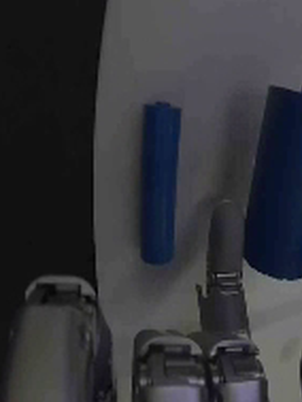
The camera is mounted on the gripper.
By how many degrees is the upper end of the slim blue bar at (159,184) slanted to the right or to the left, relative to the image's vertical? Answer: To the right by 3°.
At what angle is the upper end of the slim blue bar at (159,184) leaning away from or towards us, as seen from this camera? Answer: Towards us by 15°.
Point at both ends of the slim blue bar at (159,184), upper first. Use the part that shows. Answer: (165,103) and (157,264)
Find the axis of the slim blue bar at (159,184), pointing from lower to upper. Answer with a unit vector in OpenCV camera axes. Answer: [0.03, -0.96, -0.29]
